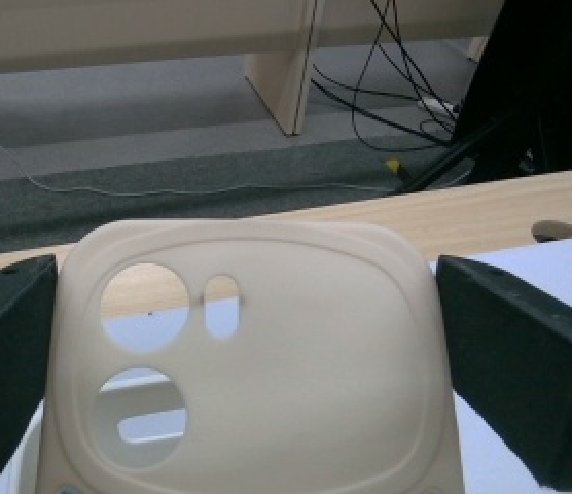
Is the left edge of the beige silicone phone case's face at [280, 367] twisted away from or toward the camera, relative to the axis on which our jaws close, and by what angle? 0 degrees
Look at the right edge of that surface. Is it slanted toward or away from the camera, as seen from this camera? away
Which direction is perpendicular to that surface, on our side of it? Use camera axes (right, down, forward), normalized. x=0.17, y=-0.13, z=-0.98
